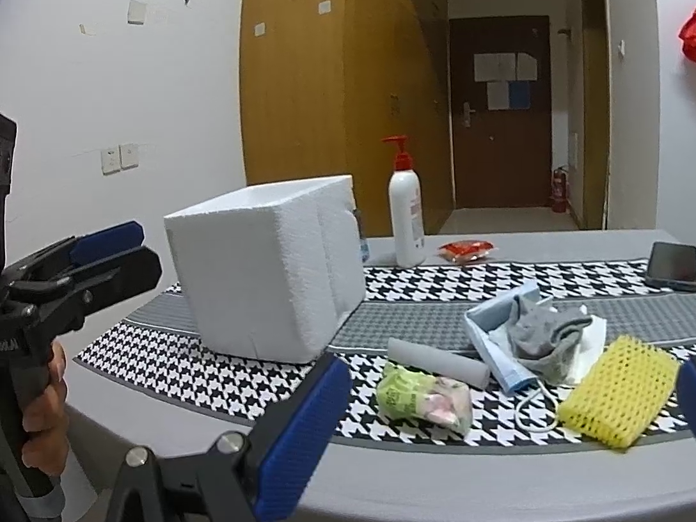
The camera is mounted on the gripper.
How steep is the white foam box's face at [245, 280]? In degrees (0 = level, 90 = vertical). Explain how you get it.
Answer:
Normal (right, down, forward): x=-0.38, y=0.34, z=-0.86
Up: x=-0.16, y=-0.94, z=-0.31
Result: 90°.
